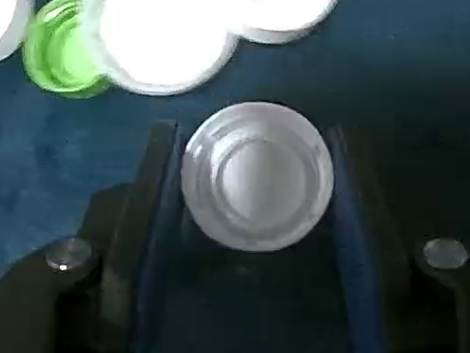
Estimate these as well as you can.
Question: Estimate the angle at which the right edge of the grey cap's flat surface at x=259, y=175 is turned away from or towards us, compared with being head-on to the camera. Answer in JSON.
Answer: {"direction": "towards", "degrees": 6}

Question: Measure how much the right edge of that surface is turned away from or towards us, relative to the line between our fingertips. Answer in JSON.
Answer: {"direction": "towards", "degrees": 8}

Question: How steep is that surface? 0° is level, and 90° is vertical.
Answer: 10 degrees

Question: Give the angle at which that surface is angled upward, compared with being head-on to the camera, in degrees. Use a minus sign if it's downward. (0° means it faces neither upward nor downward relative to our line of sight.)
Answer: -1

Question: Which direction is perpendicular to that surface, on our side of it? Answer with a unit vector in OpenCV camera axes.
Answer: [-0.15, 0.03, -0.99]

